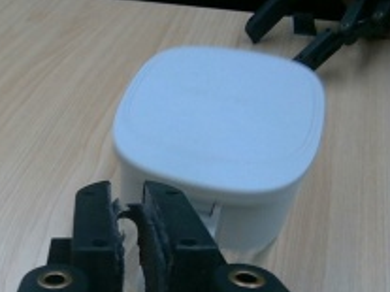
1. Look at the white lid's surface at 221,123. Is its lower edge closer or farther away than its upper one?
Closer.
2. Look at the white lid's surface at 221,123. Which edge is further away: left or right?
Right.
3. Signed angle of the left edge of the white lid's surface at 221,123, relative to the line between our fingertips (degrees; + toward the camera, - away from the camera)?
-4
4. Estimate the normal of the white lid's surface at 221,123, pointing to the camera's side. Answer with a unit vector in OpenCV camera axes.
x=0.09, y=-0.75, z=-0.66
